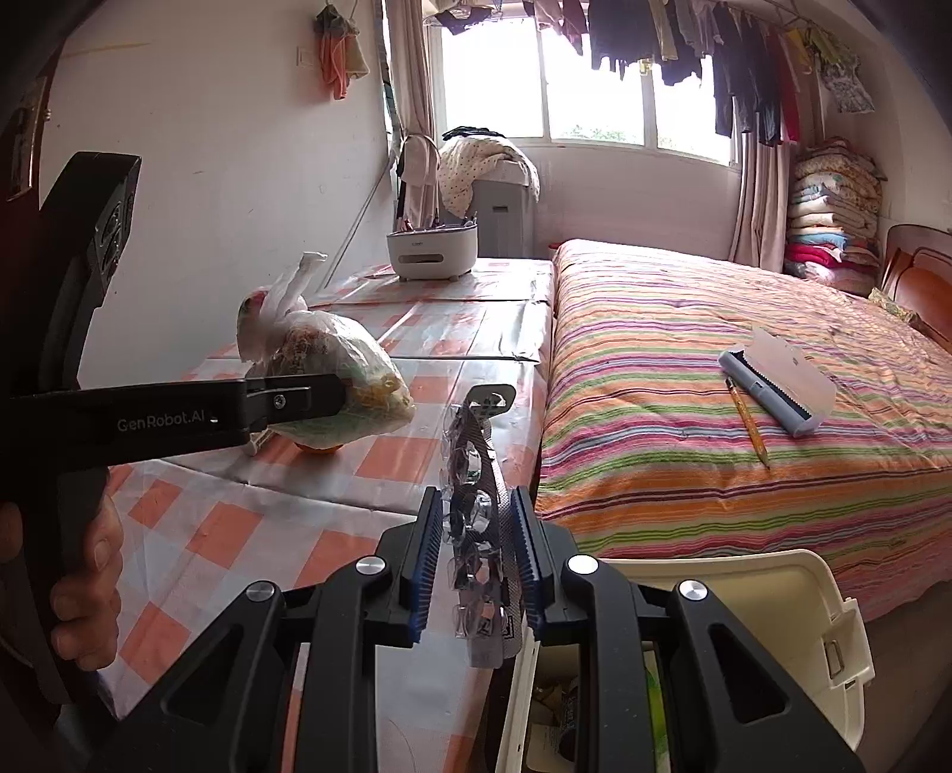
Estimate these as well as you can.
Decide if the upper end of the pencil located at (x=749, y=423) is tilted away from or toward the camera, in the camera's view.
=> away
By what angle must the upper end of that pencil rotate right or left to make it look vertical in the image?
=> turn it right by 25 degrees
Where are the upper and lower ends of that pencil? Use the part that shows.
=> (x=726, y=377) and (x=768, y=469)
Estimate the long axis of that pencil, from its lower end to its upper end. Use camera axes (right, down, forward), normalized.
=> (0.26, -0.54, 0.80)
